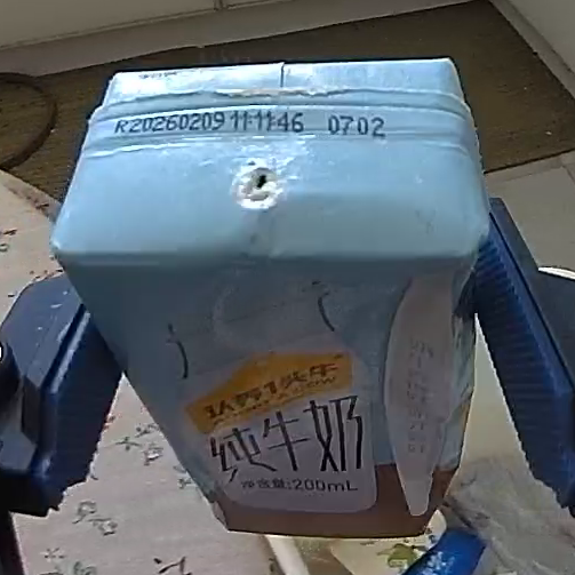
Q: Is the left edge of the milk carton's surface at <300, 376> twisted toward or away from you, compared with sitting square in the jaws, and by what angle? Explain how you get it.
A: Normal (right, down, forward): [0.00, 0.80, -0.60]
Line between the fingertips: [1.00, 0.01, -0.03]
Result: 1° toward.
